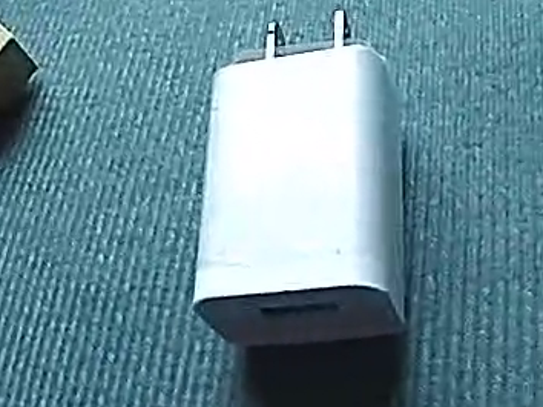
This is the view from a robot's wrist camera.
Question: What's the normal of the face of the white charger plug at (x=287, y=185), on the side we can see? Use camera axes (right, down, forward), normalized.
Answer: x=-0.28, y=-0.49, z=-0.83

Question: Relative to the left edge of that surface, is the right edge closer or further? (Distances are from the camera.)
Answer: closer

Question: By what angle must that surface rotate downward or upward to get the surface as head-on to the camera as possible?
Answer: turn it 31° down

